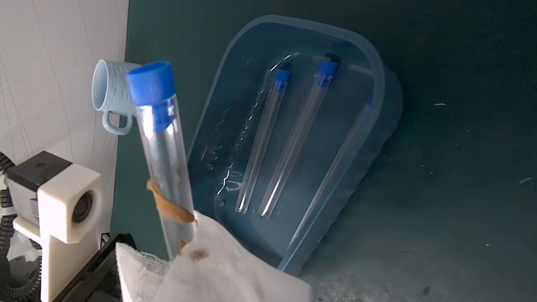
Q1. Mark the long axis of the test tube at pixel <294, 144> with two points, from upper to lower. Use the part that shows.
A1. <331, 61> and <262, 216>

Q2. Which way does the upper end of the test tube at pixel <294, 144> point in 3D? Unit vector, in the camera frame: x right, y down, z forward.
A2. (0.35, -0.91, -0.21)

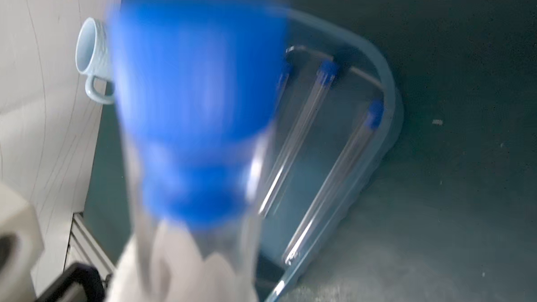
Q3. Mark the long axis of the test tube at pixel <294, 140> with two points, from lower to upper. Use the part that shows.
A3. <258, 215> and <333, 61>

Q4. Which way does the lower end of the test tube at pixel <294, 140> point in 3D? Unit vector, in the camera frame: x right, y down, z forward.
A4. (-0.43, 0.87, 0.25)

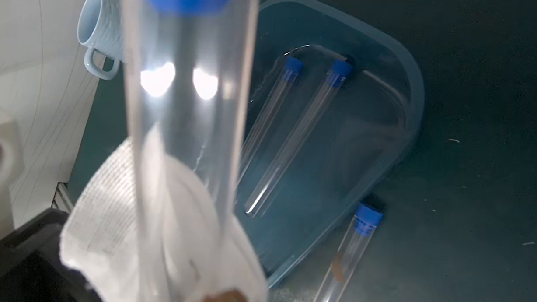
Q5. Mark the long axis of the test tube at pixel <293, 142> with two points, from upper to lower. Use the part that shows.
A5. <345, 61> and <247, 215>

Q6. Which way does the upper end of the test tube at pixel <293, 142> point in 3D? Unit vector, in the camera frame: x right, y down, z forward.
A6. (0.53, -0.83, -0.17)

